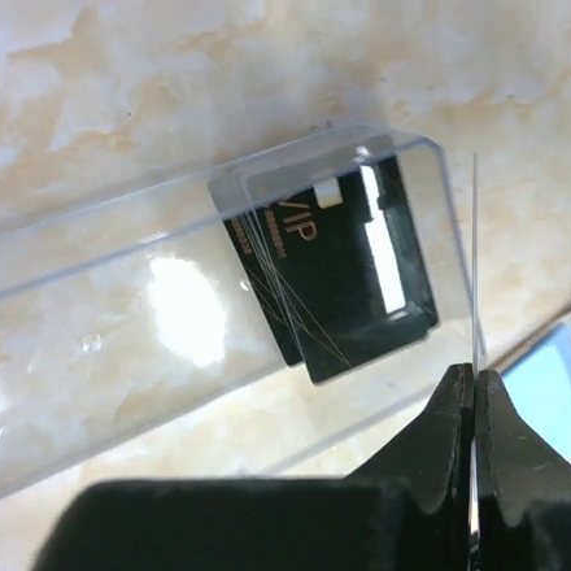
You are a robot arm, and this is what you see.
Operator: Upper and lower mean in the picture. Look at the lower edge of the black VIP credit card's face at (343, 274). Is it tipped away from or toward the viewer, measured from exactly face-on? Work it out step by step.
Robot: Normal (right, down, forward): [0.22, 0.33, -0.92]
Result: Away
